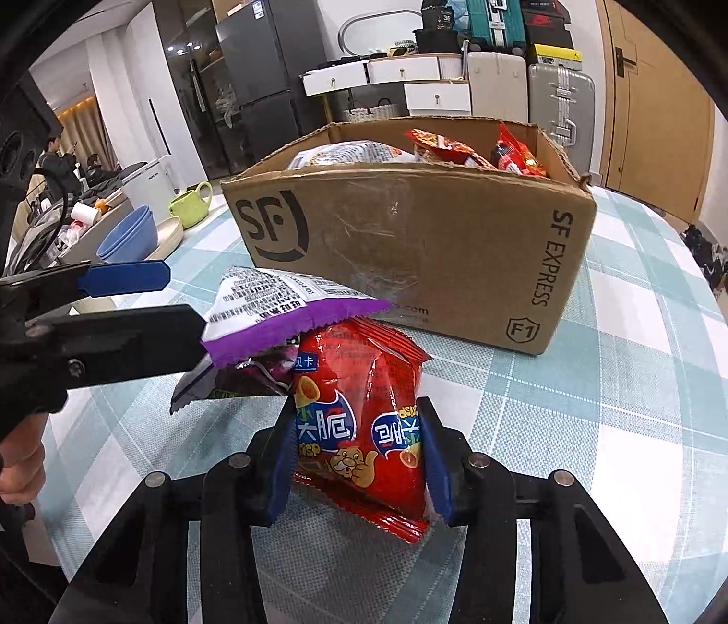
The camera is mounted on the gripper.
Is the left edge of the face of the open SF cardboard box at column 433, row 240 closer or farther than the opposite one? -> Farther.
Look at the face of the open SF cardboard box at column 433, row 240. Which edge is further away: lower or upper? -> Lower.
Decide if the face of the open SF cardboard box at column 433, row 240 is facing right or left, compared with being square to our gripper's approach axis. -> Left.
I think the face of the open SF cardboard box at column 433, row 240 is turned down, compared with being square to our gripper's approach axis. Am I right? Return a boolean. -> True
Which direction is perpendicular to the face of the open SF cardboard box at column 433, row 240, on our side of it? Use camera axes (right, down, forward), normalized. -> [-0.41, 0.69, -0.59]
